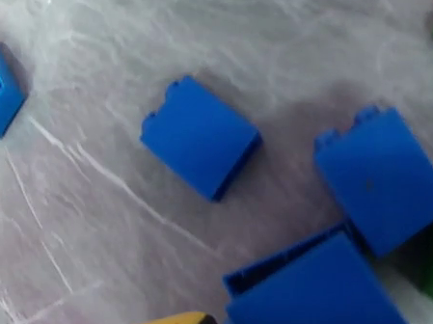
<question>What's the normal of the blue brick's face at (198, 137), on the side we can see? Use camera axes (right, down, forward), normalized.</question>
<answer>(-0.25, -0.14, -0.96)</answer>
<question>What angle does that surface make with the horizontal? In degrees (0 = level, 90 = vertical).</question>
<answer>0°</answer>
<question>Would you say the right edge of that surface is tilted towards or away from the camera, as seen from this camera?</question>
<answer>towards</answer>
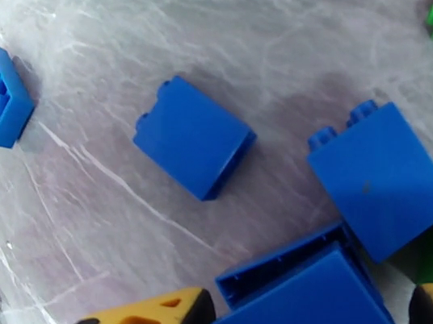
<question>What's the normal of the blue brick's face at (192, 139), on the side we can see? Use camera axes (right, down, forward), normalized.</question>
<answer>(-0.31, -0.06, -0.95)</answer>
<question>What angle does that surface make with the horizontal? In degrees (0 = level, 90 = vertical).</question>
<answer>1°</answer>
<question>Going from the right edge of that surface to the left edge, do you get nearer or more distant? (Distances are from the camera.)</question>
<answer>more distant</answer>
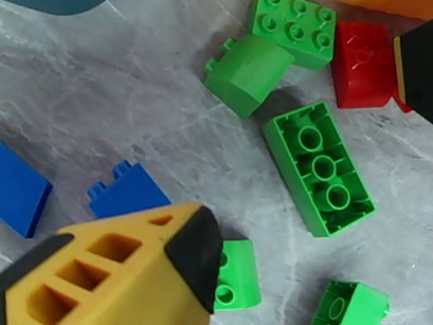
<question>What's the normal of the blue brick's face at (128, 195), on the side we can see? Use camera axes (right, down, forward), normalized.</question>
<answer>(0.19, -0.16, -0.97)</answer>
